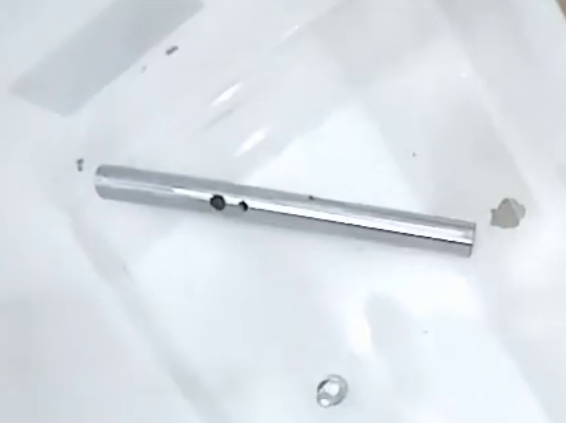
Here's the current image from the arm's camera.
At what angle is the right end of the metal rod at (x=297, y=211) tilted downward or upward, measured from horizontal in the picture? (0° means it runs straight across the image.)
Downward by 9 degrees

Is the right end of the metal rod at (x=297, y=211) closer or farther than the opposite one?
Closer

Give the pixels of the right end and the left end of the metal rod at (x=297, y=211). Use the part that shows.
(x=474, y=240) and (x=94, y=179)

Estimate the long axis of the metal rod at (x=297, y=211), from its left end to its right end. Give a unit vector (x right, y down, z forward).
x=0.95, y=0.13, z=-0.30

